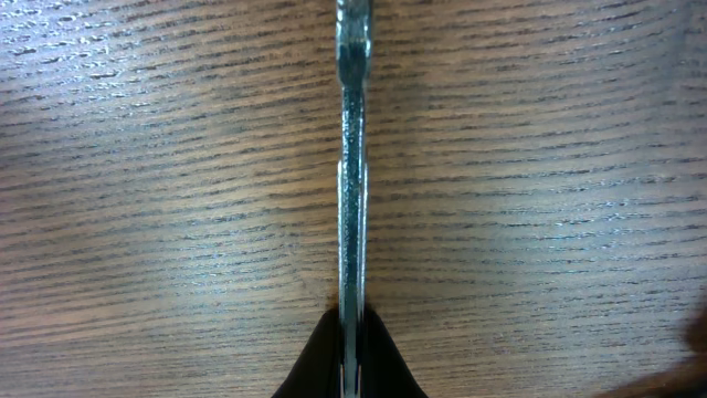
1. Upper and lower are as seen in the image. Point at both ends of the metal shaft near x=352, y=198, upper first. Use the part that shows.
x=352, y=0 and x=351, y=397
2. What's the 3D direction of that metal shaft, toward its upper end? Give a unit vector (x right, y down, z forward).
[0.00, -0.90, -0.43]
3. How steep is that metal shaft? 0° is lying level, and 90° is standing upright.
2 deg
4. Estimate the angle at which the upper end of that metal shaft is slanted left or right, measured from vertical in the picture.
0 deg
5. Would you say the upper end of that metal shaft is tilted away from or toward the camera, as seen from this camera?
toward
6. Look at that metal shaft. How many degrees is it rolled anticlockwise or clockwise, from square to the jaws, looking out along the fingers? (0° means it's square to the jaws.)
0 deg
